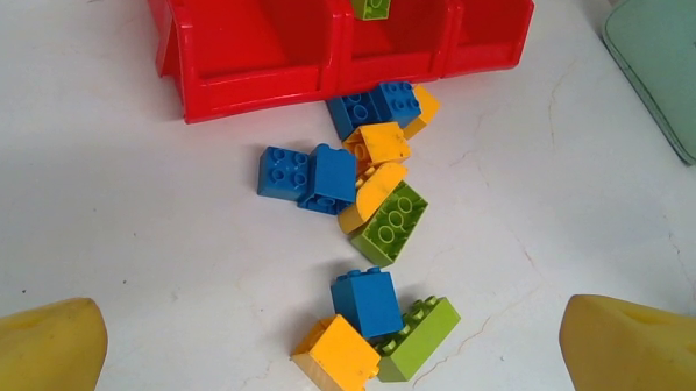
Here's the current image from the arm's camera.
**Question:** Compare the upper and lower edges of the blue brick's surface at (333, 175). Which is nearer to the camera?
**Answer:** lower

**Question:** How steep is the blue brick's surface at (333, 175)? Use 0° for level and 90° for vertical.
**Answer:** 1°

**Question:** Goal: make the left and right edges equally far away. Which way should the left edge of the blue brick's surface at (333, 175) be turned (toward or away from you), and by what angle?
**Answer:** turn it away from me by 27°

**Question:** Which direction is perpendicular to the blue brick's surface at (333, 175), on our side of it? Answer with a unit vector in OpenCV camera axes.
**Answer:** [0.46, -0.33, -0.83]

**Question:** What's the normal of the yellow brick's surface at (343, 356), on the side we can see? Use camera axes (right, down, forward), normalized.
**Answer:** [0.41, -0.32, -0.85]

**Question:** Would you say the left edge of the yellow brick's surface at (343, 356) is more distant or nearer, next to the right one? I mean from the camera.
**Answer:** nearer

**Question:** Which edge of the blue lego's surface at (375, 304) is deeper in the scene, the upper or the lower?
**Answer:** upper

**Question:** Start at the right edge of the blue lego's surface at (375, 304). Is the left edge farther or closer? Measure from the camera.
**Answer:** closer

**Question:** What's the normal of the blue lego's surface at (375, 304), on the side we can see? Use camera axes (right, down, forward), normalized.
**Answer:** [0.45, -0.33, -0.83]

